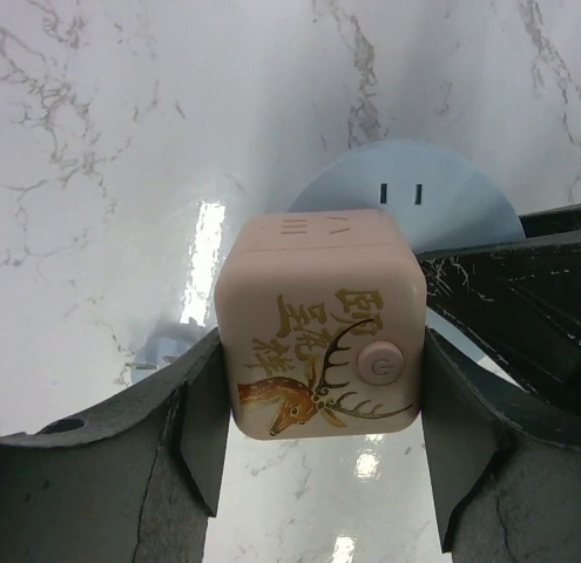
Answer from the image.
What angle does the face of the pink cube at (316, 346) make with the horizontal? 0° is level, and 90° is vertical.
10 degrees

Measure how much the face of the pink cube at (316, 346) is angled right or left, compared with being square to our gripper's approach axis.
right by 4 degrees

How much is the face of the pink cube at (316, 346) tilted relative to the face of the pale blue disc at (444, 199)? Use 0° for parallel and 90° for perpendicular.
2 degrees

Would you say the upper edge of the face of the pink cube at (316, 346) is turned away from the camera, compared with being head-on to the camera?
no

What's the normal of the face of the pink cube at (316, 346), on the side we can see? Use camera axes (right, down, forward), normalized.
[-0.03, 0.34, -0.94]

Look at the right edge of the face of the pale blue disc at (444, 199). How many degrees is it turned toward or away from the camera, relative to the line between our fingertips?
away by 5 degrees

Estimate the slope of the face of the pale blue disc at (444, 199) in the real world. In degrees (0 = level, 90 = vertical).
7 degrees

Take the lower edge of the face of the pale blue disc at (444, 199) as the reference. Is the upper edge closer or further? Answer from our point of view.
closer

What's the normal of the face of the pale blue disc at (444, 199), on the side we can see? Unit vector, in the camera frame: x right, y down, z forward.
[0.00, 0.31, -0.95]

